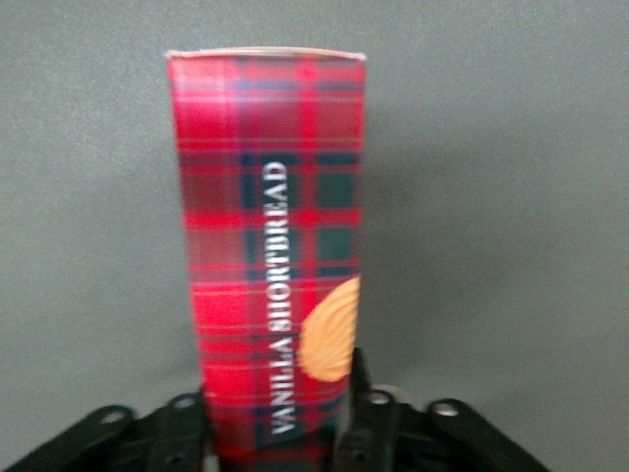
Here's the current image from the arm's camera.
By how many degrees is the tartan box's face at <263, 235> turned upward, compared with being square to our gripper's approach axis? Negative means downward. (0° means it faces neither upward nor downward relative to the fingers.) -8
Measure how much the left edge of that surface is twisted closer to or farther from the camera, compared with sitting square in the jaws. closer by 6°
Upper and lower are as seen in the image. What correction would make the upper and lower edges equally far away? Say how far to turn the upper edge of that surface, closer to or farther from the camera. turn it farther from the camera by 16°
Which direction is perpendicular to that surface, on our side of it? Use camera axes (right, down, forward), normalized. [0.10, 0.28, -0.95]
